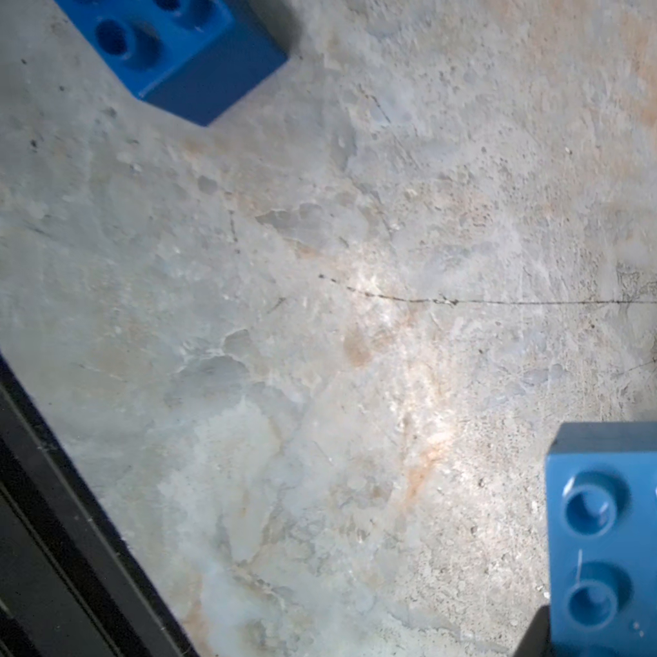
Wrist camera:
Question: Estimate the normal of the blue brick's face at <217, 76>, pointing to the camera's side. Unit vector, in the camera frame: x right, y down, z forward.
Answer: [0.57, 0.79, -0.23]

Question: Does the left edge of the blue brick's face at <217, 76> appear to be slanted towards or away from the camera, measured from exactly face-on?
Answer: towards the camera

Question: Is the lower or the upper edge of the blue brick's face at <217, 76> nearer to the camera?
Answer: the upper edge

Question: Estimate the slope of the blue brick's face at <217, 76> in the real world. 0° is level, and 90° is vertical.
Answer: 90 degrees

